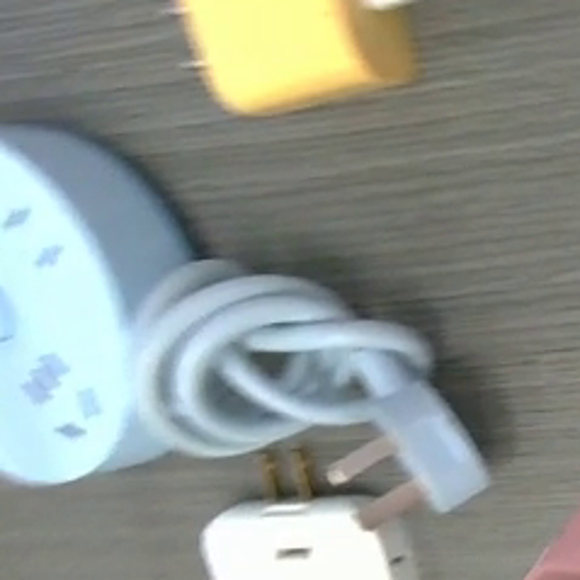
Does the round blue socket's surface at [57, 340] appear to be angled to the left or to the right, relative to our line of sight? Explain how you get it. Normal (right, down, forward): (-0.67, 0.13, -0.73)
Result: to the left
